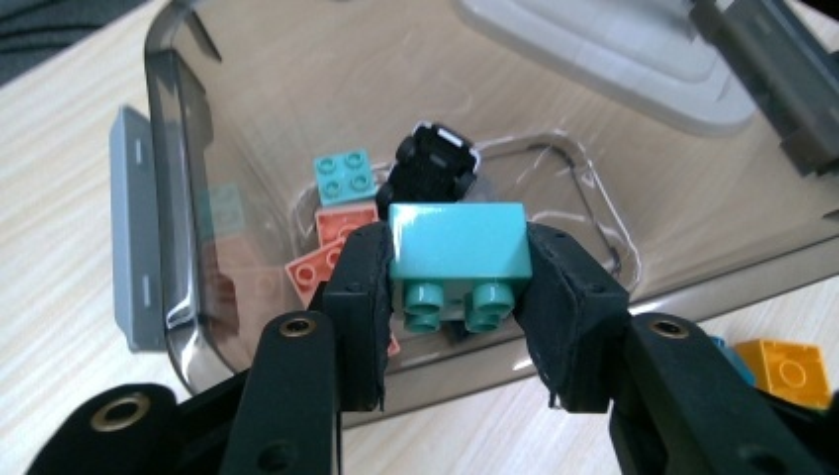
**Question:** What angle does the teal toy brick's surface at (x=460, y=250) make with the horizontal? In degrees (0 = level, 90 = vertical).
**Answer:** 8 degrees

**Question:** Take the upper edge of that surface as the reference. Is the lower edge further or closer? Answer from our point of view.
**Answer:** closer

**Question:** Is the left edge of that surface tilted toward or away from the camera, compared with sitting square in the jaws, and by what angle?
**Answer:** 0 degrees

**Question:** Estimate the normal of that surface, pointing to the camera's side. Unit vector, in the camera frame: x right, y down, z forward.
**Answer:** x=0.01, y=-0.50, z=-0.86

